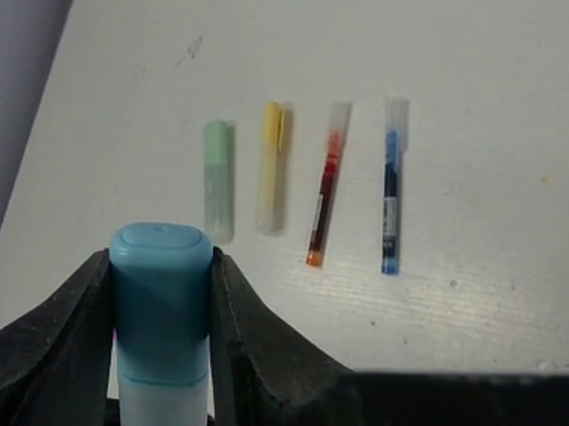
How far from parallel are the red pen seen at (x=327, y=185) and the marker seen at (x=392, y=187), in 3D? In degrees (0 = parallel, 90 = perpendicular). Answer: 7°.
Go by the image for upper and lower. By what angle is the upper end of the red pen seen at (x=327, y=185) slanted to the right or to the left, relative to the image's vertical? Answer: 10° to the right.
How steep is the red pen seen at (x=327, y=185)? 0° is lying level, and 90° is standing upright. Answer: 1°.
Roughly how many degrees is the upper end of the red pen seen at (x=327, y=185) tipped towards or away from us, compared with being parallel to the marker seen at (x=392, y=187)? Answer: 4° towards us.
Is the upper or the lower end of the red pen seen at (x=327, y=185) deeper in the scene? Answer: The upper end.
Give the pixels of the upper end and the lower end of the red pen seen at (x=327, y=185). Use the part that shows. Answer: (x=343, y=103) and (x=312, y=266)
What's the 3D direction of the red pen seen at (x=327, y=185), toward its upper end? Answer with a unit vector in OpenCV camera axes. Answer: x=0.19, y=-0.96, z=0.22
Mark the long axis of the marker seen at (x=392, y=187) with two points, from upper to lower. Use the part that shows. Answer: (x=396, y=99) and (x=388, y=275)
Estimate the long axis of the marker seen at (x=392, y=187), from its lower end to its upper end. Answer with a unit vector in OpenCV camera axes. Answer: x=0.10, y=-0.95, z=0.29
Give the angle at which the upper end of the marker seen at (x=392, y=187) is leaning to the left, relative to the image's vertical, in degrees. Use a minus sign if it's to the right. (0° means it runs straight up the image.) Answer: -3
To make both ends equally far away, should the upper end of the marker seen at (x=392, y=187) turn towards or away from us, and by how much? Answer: Turn it 20° towards us.
